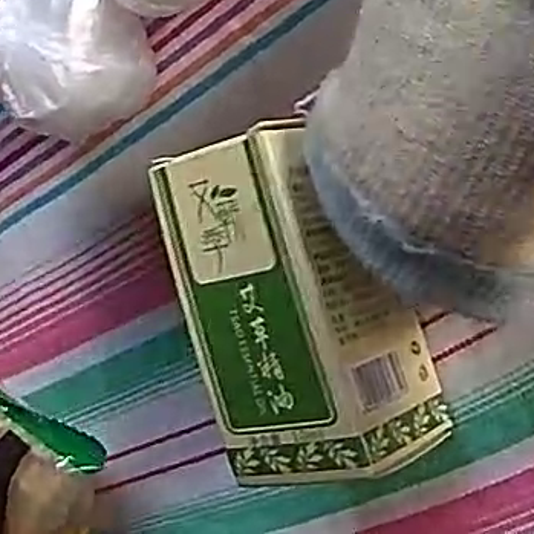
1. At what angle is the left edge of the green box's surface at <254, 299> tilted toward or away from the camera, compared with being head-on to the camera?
38° away
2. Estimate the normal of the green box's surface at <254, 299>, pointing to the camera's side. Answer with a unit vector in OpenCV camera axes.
[-0.60, 0.15, -0.78]
